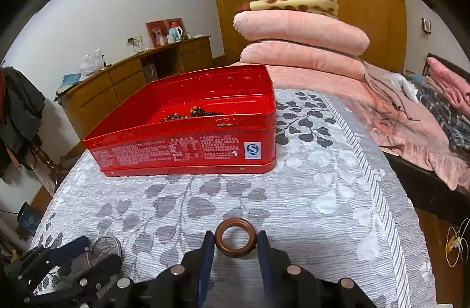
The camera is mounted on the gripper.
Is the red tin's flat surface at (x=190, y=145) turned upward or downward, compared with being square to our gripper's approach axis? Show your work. Normal (right, down, forward): [-0.10, 0.62, -0.78]
Fingers: [0.00, -0.04, 1.00]
Result: Down
